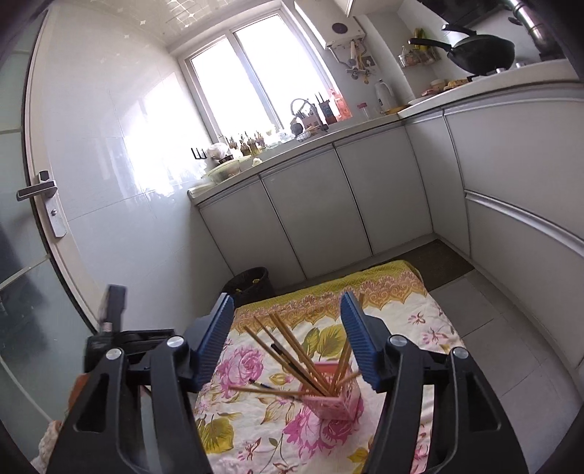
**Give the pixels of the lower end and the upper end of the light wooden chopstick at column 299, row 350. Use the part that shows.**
column 326, row 386 and column 272, row 312

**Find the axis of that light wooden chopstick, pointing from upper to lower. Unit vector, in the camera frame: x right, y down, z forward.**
[0.57, 0.73, -0.38]

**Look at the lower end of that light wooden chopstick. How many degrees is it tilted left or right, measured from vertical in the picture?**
36° right

